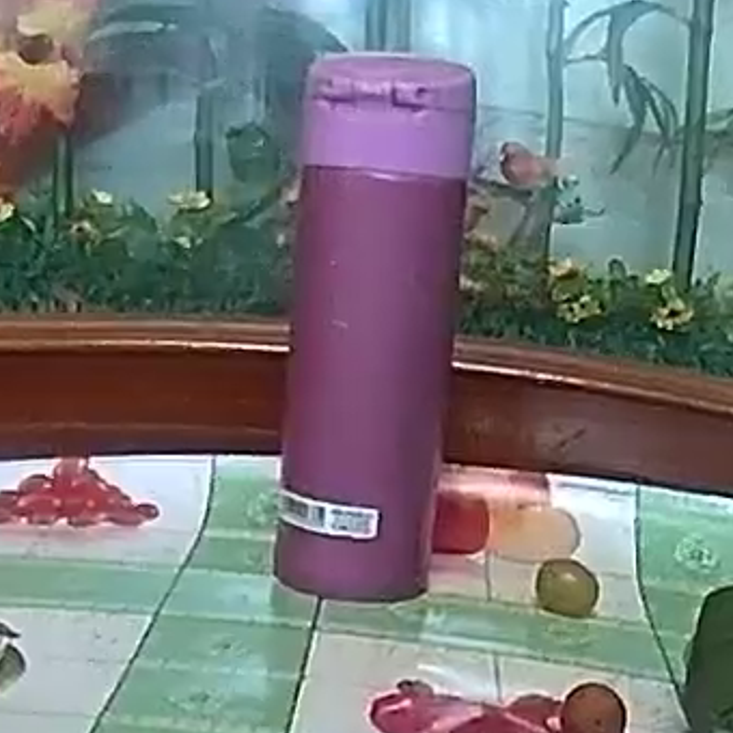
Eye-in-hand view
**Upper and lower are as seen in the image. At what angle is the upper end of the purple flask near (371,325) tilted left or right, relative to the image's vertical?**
right by 5°

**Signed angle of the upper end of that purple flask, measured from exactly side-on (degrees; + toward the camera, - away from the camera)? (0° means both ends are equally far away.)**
8

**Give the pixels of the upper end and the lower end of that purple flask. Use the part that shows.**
(396,51) and (343,603)

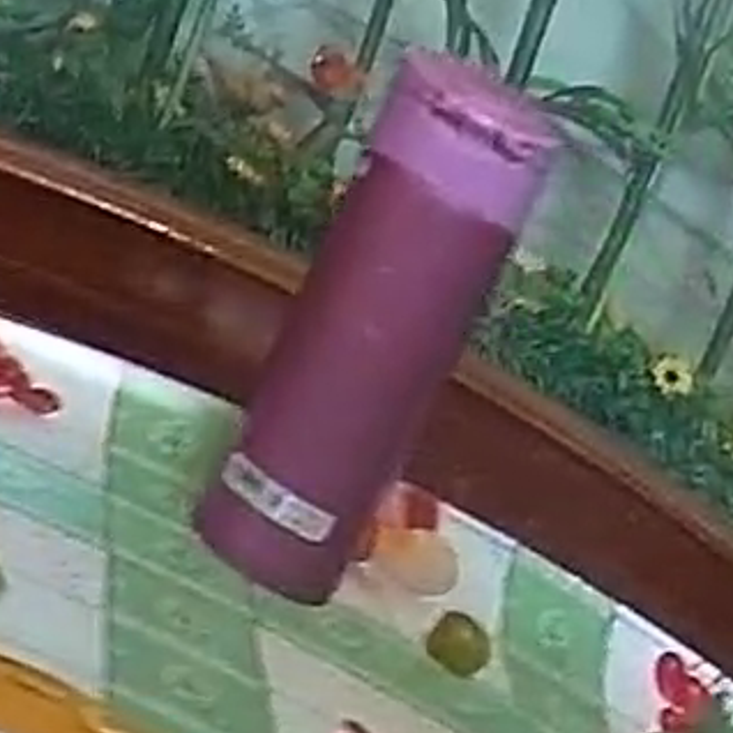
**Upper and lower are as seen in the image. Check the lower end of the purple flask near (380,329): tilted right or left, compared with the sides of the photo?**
left

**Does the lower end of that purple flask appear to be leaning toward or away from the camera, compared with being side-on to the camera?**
away from the camera

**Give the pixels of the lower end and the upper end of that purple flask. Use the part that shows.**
(258,587) and (486,71)

